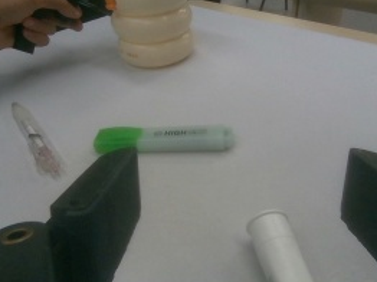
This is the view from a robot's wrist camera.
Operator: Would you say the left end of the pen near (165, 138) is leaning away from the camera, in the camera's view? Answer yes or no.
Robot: Yes.
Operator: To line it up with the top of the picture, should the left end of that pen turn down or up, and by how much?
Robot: Turn it up by 1 degree.
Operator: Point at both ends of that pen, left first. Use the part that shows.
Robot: (94, 139) and (233, 138)
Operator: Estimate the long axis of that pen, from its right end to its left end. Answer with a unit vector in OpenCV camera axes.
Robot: (-0.99, 0.01, 0.16)
